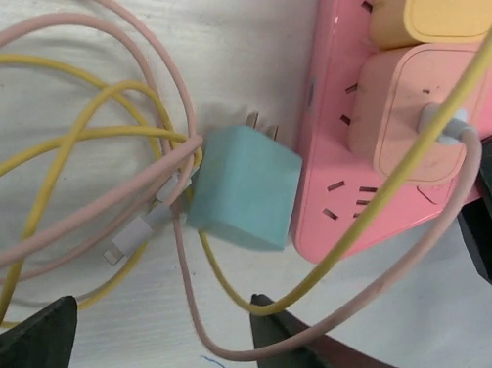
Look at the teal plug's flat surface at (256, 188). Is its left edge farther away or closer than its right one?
Closer.

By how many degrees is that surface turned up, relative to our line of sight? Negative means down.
2

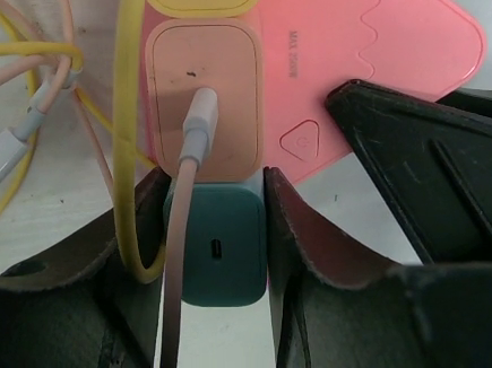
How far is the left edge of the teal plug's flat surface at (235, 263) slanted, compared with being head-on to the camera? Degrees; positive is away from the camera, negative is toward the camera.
-5

